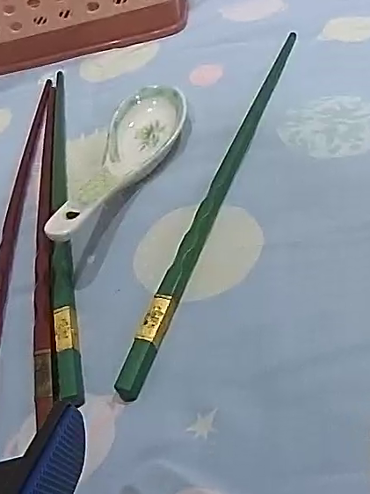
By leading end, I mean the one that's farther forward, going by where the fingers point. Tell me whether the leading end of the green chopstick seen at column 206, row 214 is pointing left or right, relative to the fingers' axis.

right

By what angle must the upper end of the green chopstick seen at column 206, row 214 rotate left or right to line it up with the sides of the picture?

turn it 25 degrees left

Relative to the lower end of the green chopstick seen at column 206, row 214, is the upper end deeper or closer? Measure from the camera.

deeper

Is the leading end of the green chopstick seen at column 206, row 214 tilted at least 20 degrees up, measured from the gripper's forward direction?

yes

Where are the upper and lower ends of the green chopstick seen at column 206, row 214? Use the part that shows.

column 294, row 32 and column 121, row 399

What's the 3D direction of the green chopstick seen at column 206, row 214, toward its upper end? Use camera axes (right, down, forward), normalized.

[0.35, -0.73, 0.59]

